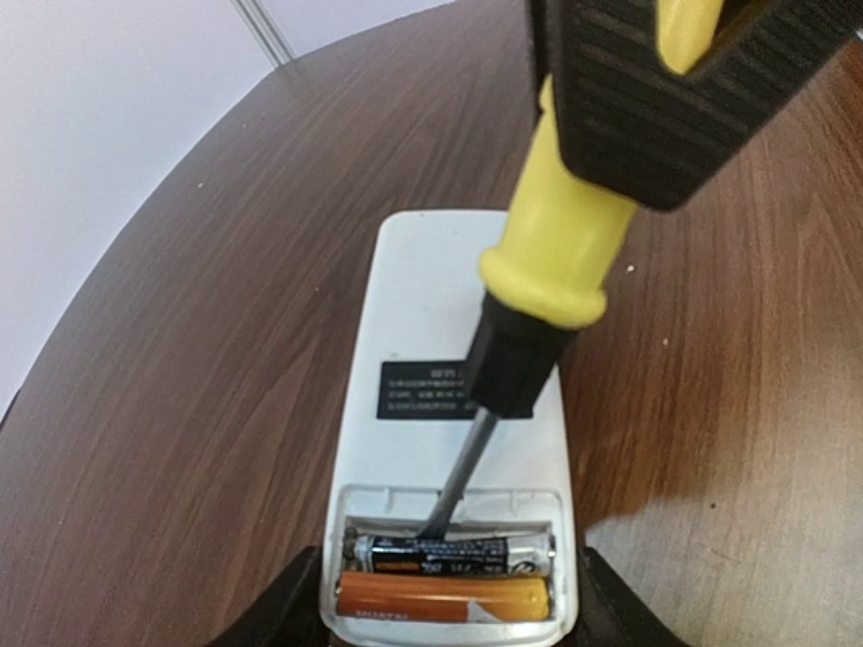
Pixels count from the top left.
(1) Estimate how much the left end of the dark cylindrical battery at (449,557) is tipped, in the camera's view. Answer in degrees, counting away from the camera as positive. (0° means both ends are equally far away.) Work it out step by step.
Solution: Ends: left (345,552); right (553,554)
Axis, right to left (right, down, forward): [-1.00, 0.01, 0.06]
Result: 1
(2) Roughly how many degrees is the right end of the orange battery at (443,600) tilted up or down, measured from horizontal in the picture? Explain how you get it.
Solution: Ends: right (549,599); left (338,592)
Result: Down by 2 deg
